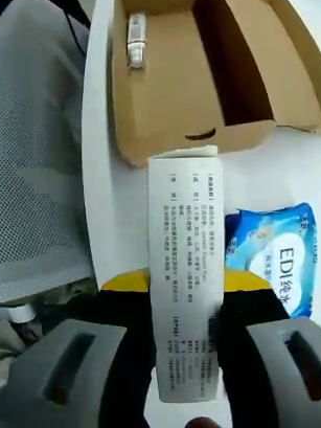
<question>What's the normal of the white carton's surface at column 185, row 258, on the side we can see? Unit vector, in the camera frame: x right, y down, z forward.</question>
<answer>(-0.10, 0.02, -1.00)</answer>
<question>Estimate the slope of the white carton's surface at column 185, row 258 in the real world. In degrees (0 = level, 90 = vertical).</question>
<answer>1 degree</answer>
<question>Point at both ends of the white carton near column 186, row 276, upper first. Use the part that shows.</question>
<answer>column 184, row 145 and column 188, row 403</answer>
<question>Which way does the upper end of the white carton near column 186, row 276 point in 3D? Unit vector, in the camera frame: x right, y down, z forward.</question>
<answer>(-0.01, -1.00, -0.01)</answer>
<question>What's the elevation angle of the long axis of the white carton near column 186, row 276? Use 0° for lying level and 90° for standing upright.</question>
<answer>0 degrees</answer>
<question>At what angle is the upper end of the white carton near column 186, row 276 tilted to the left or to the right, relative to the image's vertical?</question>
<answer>Left by 1 degree</answer>
